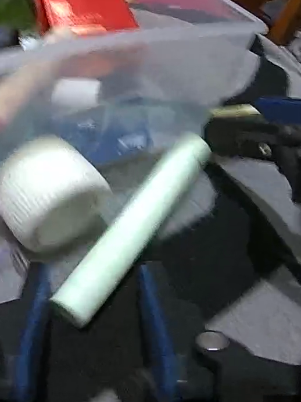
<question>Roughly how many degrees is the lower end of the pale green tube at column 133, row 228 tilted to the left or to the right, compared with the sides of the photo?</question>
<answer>37° left</answer>
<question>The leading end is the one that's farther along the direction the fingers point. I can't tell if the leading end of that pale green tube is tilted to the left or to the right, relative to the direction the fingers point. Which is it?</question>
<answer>right</answer>
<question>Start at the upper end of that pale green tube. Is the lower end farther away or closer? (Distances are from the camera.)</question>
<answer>closer</answer>
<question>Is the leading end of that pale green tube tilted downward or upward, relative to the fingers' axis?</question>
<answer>up</answer>
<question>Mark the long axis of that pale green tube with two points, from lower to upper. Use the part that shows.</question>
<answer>column 64, row 316 and column 200, row 136</answer>
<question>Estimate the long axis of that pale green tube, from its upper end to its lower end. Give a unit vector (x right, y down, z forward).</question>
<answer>(-0.47, 0.62, -0.63)</answer>
